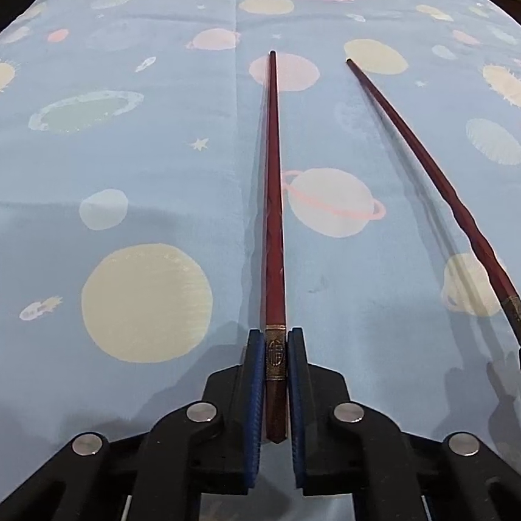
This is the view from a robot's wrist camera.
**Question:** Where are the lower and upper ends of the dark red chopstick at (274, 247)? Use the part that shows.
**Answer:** (276, 442) and (272, 51)

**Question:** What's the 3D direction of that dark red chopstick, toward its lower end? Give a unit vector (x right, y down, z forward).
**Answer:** (-0.01, 0.84, -0.54)

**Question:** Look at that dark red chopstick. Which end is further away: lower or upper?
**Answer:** The upper end.

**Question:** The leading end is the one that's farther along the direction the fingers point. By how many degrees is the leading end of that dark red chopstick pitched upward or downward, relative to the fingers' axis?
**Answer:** 39 degrees upward.

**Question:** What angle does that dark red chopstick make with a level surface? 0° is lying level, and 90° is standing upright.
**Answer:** 4 degrees.

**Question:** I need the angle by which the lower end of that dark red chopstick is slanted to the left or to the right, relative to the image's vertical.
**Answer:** 1 degree to the right.

